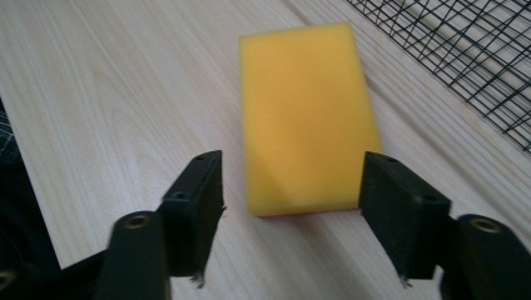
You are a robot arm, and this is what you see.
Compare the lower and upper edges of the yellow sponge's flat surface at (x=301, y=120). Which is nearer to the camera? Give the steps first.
Normal (right, down, forward): [-0.10, -0.32, -0.94]
Result: lower
